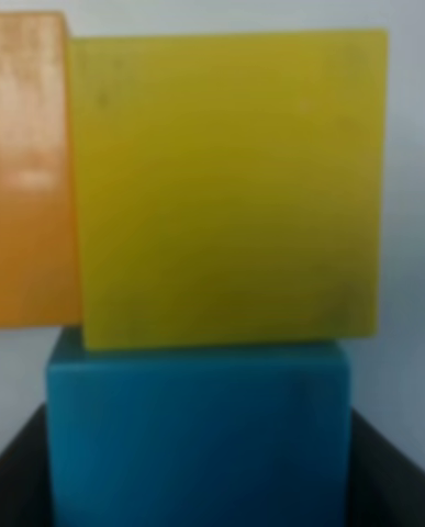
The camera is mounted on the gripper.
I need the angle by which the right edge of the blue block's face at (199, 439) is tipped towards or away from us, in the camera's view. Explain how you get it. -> Normal (right, down, forward): [0.13, 0.25, -0.96]
Result: away by 7°
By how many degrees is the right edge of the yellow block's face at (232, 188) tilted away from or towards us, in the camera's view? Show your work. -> Normal (right, down, forward): [0.16, 0.24, -0.96]
Result: away by 11°
